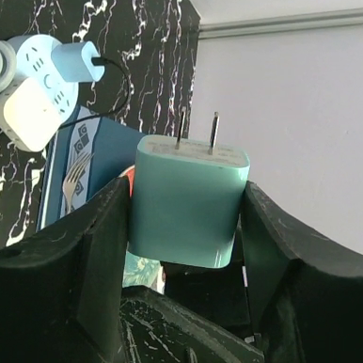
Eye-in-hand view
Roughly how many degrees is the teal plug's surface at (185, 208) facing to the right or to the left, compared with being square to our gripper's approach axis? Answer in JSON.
{"direction": "left", "degrees": 2}

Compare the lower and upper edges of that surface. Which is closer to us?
The upper edge

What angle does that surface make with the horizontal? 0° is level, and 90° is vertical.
69 degrees

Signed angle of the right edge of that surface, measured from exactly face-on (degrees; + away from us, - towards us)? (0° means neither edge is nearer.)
-3

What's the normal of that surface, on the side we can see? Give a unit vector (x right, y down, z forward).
[-0.05, 0.38, -0.92]

